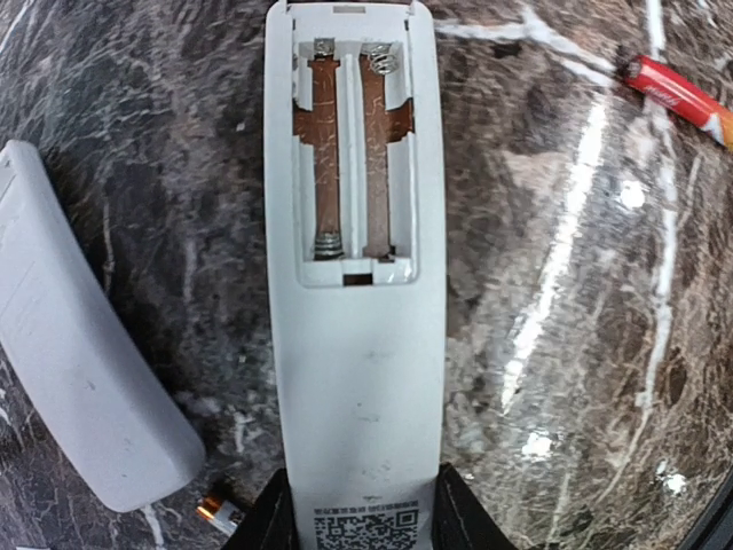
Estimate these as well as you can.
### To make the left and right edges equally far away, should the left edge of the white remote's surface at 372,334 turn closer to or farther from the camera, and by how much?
Turn it farther from the camera by 8 degrees.

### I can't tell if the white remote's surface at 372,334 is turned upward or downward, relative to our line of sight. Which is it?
Down.

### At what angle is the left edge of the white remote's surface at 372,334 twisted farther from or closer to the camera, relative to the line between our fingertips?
Closer by 6 degrees.

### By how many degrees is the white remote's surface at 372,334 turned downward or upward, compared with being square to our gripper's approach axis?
Up by 18 degrees.

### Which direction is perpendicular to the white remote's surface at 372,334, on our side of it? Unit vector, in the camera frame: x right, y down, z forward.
x=0.11, y=0.09, z=-0.99

